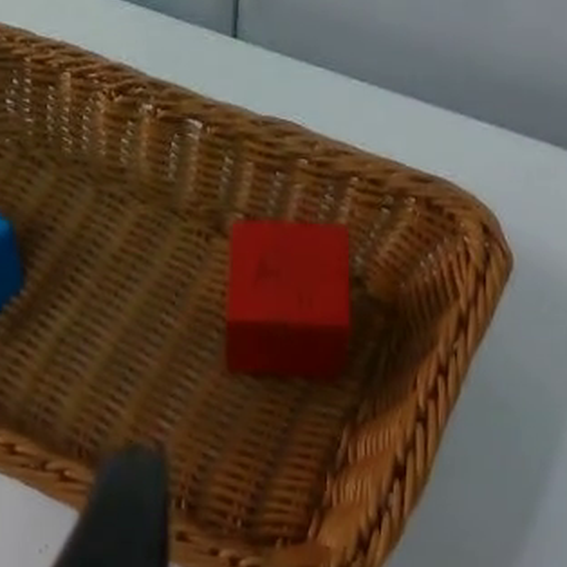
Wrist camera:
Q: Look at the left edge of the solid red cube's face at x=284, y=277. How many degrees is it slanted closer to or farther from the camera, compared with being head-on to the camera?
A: 3° closer
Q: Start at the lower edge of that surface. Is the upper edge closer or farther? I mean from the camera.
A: Farther
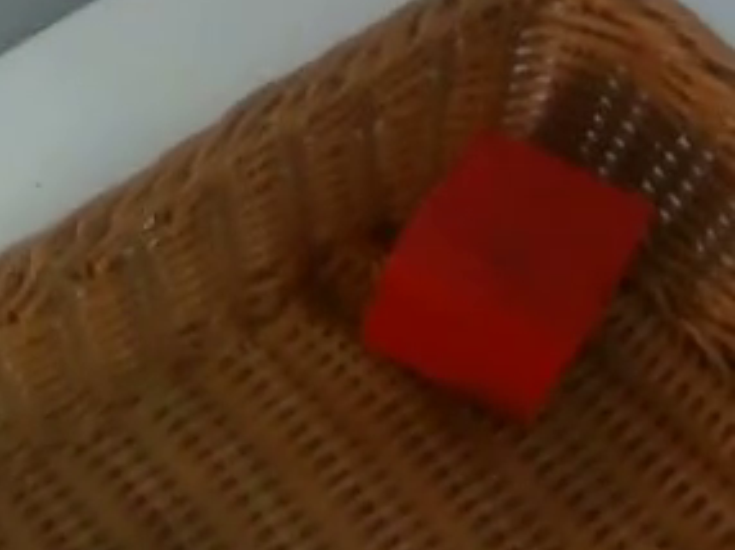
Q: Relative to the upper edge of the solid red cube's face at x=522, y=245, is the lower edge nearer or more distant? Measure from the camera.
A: Nearer
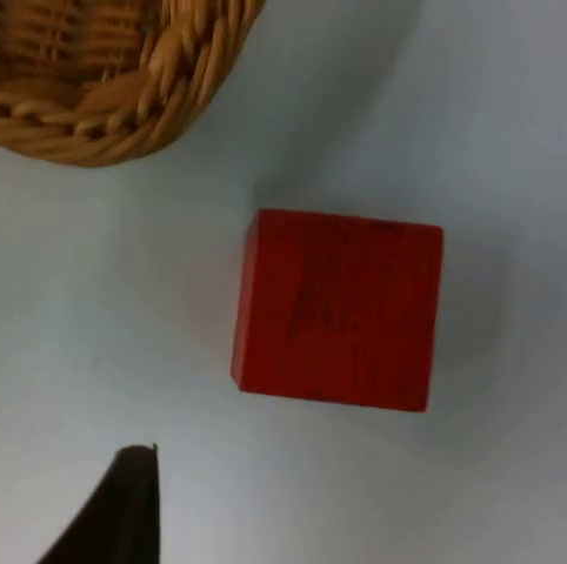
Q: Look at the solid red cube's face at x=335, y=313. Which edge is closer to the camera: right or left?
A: Left
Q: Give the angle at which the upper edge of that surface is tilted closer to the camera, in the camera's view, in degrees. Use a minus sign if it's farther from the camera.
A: -1
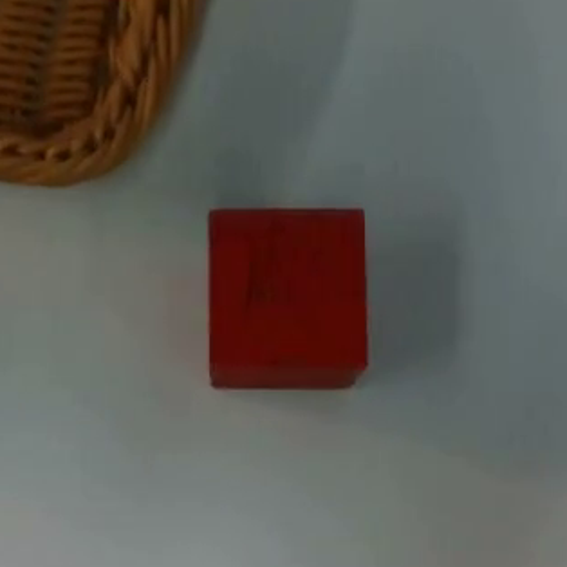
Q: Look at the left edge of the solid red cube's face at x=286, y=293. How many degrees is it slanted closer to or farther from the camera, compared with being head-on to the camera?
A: 1° closer
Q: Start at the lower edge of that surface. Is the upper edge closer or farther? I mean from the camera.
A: Farther
